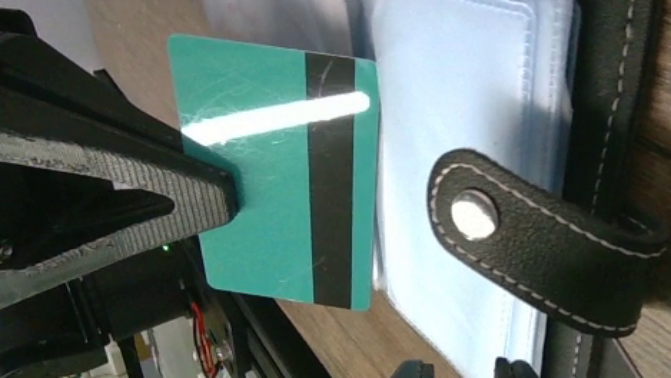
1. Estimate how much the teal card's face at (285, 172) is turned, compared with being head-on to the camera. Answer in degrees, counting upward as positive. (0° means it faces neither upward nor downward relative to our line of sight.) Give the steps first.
Normal (right, down, forward): x=-0.30, y=0.51, z=-0.81
Result: -32
